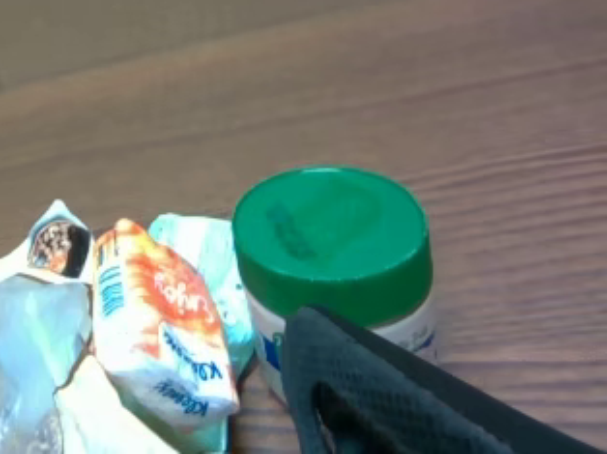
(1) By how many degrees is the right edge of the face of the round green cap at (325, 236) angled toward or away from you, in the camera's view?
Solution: Toward by 5°
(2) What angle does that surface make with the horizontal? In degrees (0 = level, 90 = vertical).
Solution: 2°
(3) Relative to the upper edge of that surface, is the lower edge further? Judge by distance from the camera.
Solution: No
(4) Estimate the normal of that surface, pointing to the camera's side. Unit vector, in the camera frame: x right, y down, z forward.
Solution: x=-0.08, y=-0.73, z=-0.67
